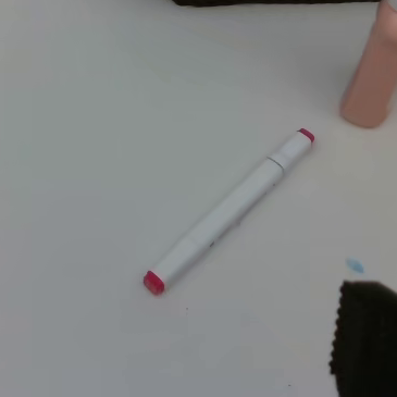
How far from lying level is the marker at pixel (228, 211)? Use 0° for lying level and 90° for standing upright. 2°
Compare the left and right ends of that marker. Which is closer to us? The left end
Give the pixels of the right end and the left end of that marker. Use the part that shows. (309, 132) and (148, 289)
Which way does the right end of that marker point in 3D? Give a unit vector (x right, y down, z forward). (0.66, -0.63, 0.42)
